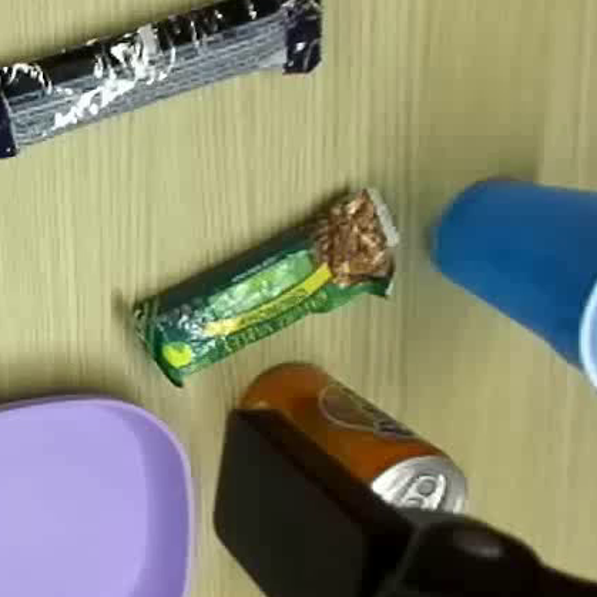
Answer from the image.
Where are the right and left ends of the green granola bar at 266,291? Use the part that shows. 399,226 and 146,350
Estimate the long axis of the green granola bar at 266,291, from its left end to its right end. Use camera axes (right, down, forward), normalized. x=0.81, y=-0.44, z=0.39
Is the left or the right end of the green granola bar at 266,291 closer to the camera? Left.
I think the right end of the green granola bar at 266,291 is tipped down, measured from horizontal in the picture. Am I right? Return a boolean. False
